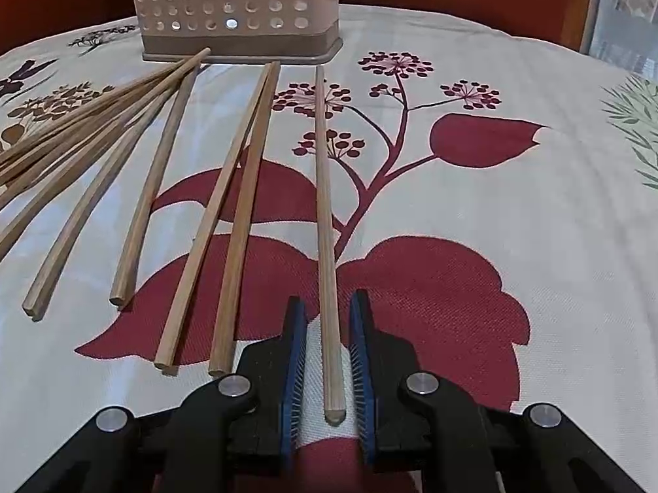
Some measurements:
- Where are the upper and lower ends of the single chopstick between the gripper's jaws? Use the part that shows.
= (317, 65) and (334, 426)
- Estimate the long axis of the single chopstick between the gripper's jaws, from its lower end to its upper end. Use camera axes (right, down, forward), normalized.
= [-0.04, -0.72, 0.69]
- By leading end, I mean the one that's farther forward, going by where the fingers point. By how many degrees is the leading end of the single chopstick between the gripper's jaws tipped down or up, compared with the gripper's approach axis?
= up by 26 degrees
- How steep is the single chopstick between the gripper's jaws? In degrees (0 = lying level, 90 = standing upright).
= 2 degrees
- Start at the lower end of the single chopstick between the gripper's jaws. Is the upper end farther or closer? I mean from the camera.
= farther
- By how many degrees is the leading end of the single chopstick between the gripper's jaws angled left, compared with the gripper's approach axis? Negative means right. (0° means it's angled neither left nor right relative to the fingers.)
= 2
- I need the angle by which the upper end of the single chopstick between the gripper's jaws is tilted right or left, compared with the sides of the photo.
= left by 3 degrees
